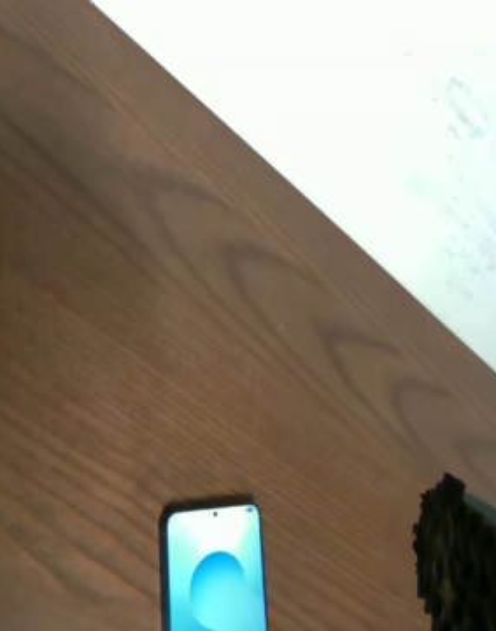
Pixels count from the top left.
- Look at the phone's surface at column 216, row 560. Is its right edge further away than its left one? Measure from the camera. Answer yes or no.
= yes
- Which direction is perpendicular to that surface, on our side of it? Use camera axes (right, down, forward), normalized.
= (0.62, -0.22, -0.76)
